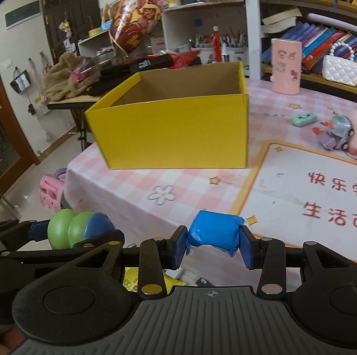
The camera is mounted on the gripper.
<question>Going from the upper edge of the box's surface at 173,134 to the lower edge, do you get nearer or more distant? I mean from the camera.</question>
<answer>more distant</answer>
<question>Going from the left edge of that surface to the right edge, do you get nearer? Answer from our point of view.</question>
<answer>yes</answer>
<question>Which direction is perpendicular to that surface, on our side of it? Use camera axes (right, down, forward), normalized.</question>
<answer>[-0.21, 0.70, -0.68]</answer>
